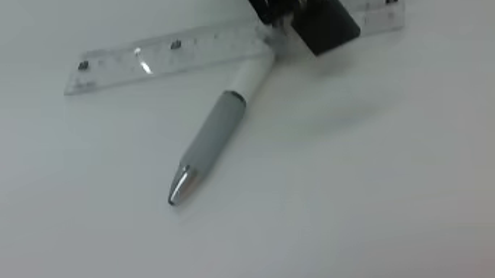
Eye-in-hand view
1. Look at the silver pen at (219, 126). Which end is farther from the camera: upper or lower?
The upper end.
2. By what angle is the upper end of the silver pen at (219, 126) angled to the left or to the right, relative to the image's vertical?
To the right by 31 degrees.
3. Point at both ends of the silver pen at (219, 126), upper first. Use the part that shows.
(267, 48) and (172, 205)
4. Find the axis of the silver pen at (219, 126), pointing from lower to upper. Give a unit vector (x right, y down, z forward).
[0.42, -0.73, 0.54]
